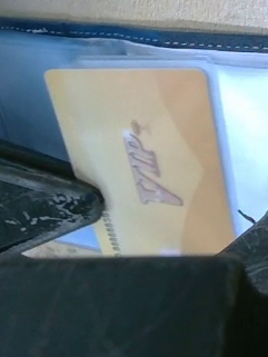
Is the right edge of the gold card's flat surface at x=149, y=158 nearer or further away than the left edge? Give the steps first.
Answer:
Normal (right, down, forward): (-0.55, 0.50, -0.67)
Result: Nearer.
